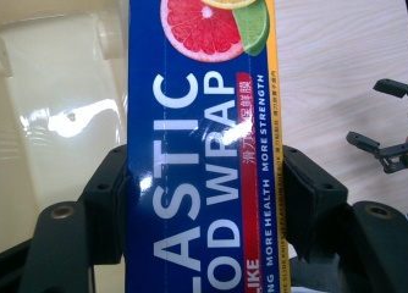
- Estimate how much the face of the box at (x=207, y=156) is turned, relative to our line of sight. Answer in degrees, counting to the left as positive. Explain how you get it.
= Normal (right, down, forward): [0.14, -0.14, -0.98]
Result: -9
